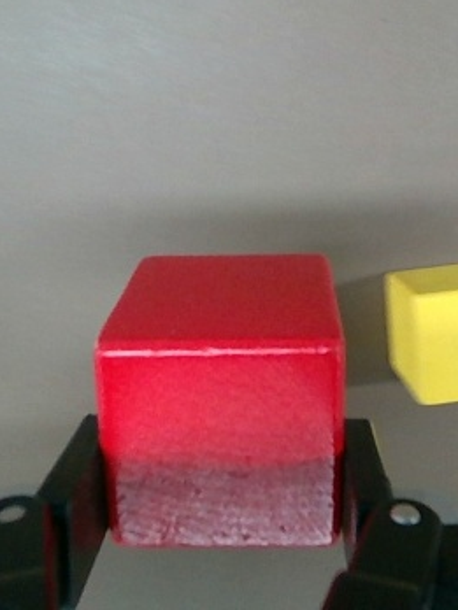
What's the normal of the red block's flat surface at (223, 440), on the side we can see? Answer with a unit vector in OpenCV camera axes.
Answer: (-0.07, 0.35, -0.93)
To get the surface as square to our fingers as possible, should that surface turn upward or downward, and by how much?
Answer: turn it upward by 6°
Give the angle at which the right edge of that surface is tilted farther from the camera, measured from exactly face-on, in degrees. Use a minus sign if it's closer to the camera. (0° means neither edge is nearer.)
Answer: -5
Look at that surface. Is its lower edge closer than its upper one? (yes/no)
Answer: no
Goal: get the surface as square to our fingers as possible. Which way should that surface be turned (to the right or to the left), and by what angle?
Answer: turn it to the right by 1°
